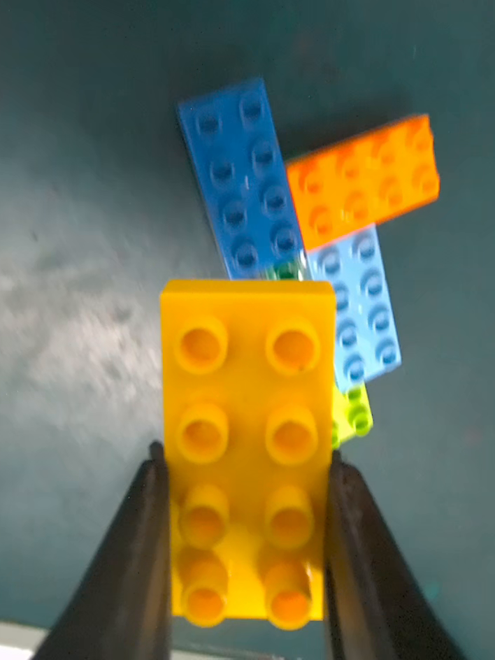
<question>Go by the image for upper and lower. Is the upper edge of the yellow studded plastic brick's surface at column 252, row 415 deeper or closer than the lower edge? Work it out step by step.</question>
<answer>Normal (right, down, forward): x=-0.02, y=0.30, z=-0.95
Result: closer</answer>
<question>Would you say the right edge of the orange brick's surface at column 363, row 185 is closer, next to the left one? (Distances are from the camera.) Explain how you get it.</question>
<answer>Normal (right, down, forward): x=0.25, y=0.37, z=-0.89
Result: no</answer>
